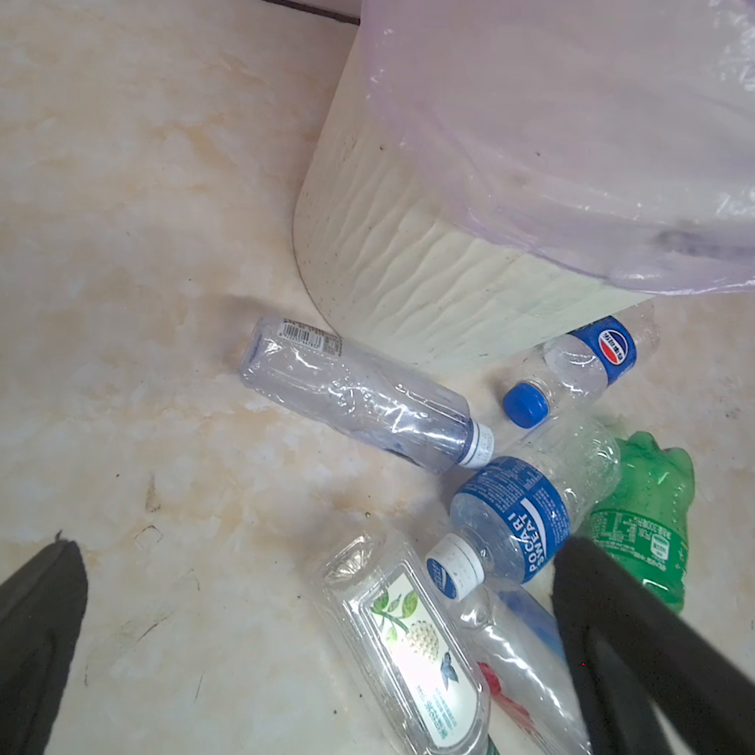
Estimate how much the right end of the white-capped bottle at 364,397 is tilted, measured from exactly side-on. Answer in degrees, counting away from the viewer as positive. 17
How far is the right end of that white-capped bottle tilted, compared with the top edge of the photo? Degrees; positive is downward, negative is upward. 25
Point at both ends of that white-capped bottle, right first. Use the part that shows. 491,456 and 248,343
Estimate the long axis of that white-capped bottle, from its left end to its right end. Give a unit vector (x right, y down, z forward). x=0.88, y=0.38, z=0.29
